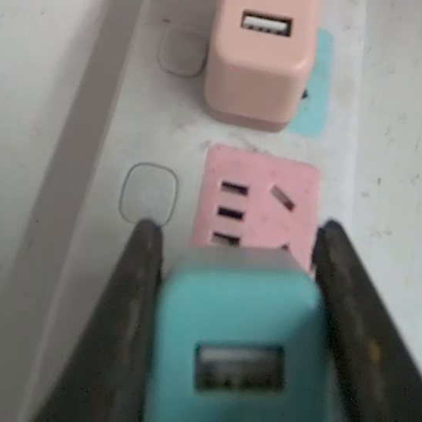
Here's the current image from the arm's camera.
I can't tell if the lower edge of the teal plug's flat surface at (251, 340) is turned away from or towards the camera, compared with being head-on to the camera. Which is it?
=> Away.
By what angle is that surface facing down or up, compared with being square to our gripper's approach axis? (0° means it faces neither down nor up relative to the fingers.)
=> Up by 43°.
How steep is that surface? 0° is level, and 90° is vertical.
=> 16°.
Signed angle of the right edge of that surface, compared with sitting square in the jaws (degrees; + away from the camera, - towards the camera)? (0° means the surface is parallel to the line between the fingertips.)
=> 2
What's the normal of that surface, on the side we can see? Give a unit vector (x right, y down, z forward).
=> x=-0.01, y=0.16, z=-0.99
